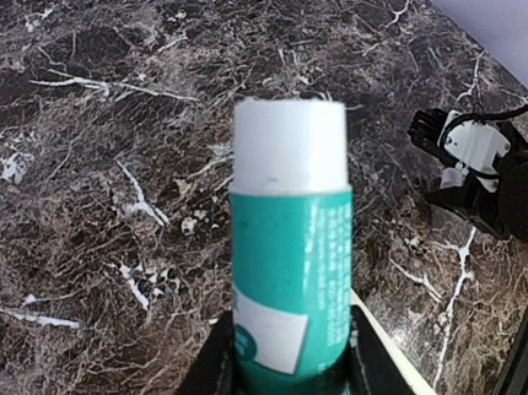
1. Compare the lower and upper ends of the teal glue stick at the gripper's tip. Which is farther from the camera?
Lower
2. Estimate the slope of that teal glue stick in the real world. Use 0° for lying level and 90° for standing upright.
30°
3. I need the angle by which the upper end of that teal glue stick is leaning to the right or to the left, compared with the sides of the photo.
0°
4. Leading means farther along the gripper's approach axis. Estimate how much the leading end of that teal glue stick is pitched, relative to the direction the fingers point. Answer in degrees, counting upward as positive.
58
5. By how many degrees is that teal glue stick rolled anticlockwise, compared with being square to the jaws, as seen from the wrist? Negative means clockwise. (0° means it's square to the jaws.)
-1
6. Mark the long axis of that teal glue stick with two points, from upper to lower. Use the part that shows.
(288, 101) and (288, 394)
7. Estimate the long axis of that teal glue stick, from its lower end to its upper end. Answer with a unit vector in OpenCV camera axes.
[0.00, -1.00, -0.09]
